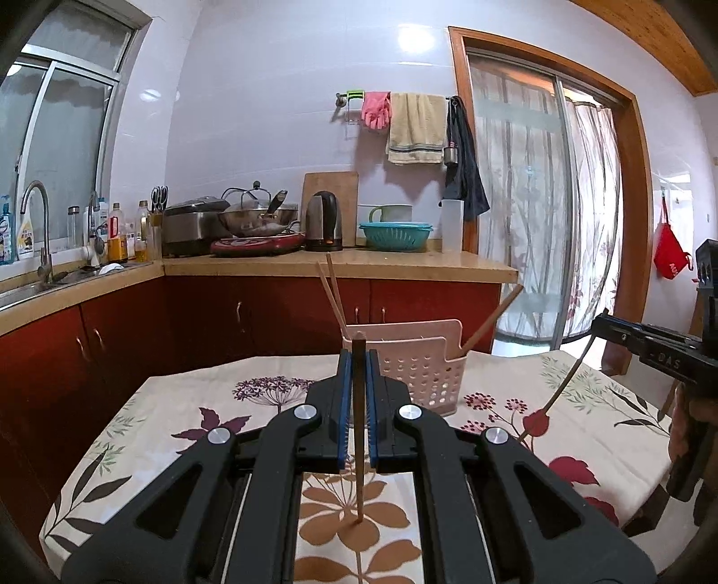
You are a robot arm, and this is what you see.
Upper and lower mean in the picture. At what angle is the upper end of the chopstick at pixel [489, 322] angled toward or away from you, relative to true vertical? 1 deg toward
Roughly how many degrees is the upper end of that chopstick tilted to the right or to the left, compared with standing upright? 34 deg right
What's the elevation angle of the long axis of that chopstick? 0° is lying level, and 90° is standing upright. 56 deg
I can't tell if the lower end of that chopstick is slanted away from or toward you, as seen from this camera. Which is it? Away
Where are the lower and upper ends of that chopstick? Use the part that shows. [455, 358] and [521, 284]
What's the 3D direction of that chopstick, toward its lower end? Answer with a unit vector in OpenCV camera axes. (-0.49, 0.75, 0.45)
